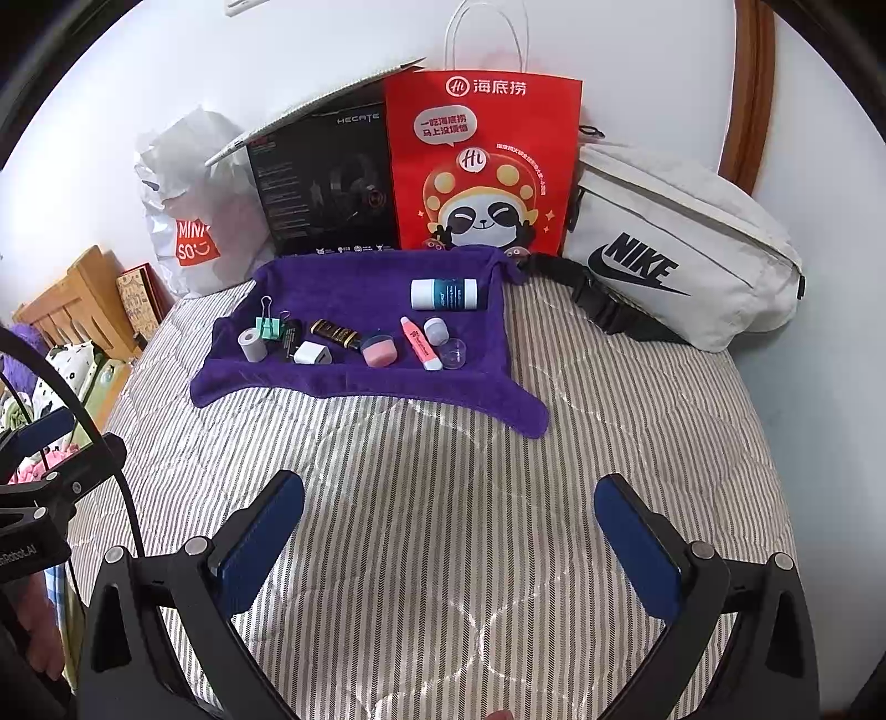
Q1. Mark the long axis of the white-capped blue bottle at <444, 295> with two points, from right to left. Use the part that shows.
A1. <477, 295> and <410, 295>

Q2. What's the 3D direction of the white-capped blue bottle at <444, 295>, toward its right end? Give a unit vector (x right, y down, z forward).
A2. x=1.00, y=0.02, z=-0.08

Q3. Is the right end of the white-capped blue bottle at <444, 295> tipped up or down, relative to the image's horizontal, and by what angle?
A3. 0°

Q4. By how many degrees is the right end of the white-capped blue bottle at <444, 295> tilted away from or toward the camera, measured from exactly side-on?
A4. toward the camera by 5°

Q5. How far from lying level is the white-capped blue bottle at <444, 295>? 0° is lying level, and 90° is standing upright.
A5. 0°

